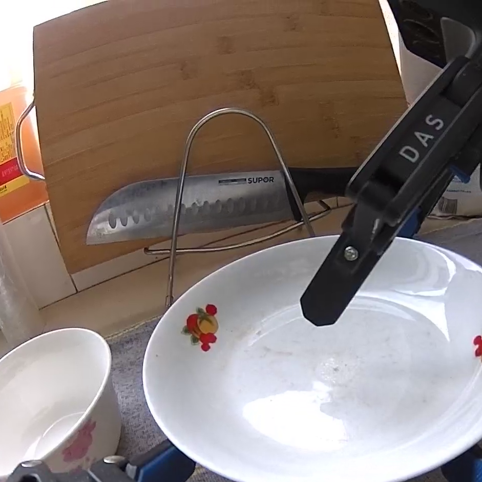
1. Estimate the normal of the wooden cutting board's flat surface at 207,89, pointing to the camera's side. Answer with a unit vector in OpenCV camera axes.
(0.20, 0.01, -0.98)
